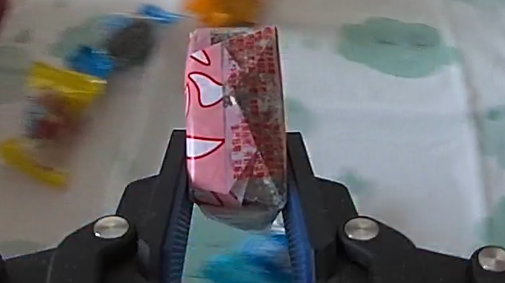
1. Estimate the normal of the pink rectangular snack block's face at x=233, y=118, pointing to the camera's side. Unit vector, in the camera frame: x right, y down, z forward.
(-0.06, -0.33, -0.94)
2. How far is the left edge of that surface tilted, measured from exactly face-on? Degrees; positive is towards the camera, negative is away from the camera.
-6
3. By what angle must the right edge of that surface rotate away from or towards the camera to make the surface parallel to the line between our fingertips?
Turn it away from the camera by 6 degrees
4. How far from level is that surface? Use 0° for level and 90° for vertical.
8 degrees
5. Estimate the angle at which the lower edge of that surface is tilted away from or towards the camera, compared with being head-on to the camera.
Towards by 22 degrees
